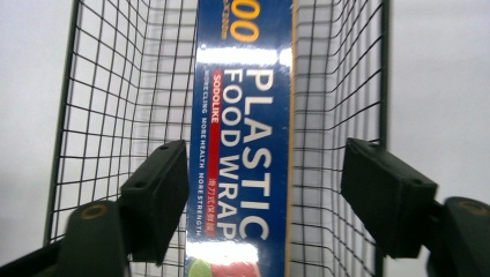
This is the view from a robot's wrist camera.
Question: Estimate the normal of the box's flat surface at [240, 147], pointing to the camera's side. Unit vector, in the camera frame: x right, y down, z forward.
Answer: (-0.11, -0.08, -0.99)

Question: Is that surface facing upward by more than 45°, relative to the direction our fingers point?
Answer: No

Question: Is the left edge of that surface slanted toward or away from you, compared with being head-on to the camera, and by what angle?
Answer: 7° away from me

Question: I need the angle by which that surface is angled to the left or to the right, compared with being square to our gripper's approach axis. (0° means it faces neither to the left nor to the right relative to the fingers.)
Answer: 8° to the left

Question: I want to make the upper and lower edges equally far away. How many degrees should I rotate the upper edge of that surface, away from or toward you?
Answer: Turn it 2° toward me

